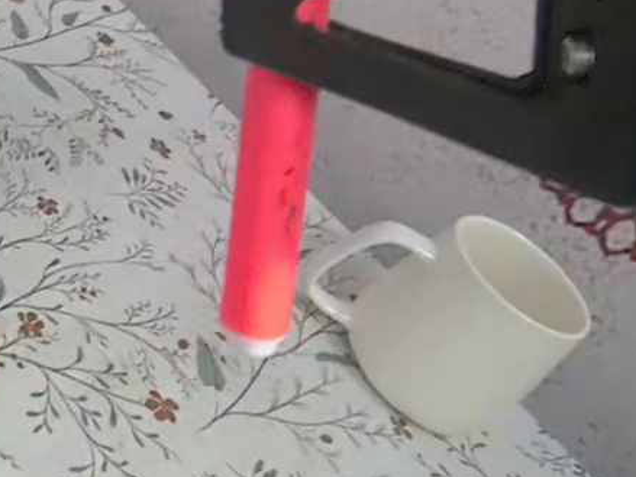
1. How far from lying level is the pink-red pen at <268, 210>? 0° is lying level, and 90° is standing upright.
54°.
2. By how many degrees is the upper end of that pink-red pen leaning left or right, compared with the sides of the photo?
Right by 6°.
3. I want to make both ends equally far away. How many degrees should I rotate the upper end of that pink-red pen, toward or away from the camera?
Turn it away from the camera by 13°.
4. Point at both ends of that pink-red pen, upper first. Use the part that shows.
<284, 66> and <252, 353>
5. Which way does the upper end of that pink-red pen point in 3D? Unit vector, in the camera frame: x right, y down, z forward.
x=0.12, y=-0.96, z=-0.24
